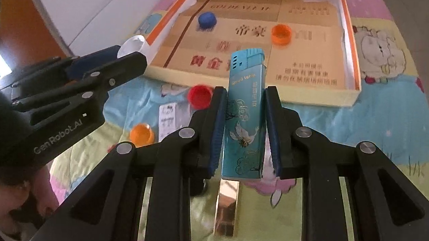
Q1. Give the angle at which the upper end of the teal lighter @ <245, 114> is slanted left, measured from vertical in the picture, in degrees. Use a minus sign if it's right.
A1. -2

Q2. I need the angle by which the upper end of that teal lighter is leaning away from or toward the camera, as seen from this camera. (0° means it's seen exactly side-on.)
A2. 16 deg away

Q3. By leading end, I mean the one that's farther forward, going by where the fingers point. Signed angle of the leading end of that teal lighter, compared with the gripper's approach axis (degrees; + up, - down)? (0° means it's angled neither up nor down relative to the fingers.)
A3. 39

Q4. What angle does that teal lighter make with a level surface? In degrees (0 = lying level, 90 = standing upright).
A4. 12 deg

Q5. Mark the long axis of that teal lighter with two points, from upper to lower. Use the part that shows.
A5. <248, 48> and <242, 180>

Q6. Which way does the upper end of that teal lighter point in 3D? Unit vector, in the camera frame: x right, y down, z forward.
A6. [0.10, -0.97, 0.22]

